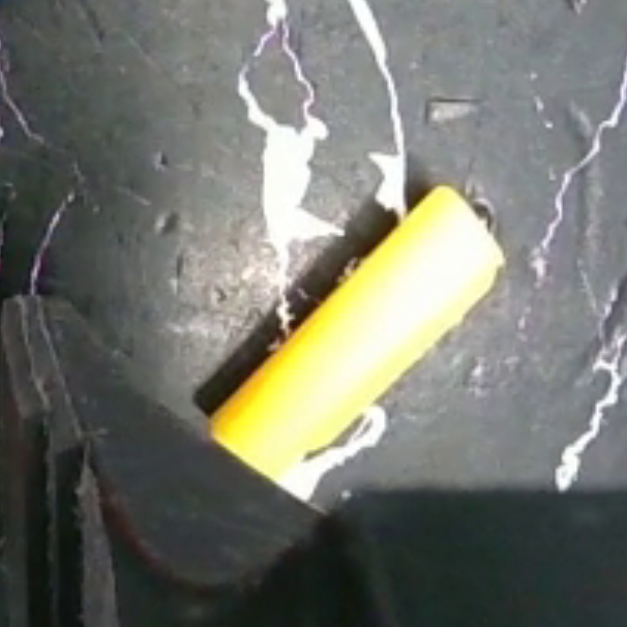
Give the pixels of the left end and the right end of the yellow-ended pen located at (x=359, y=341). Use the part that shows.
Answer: (x=233, y=457) and (x=488, y=220)
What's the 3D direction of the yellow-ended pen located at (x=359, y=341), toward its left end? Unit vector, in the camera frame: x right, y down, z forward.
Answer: (-0.71, 0.69, 0.14)
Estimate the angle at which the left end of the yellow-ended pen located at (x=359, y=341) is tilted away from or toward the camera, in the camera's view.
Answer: 8 degrees away.
